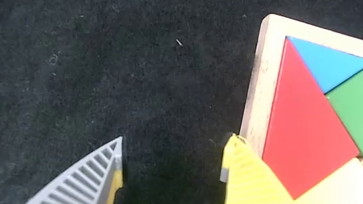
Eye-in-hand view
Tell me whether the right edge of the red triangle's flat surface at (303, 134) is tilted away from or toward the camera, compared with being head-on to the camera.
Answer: away
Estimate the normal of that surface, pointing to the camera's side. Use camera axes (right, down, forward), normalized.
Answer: (0.22, -0.13, -0.97)
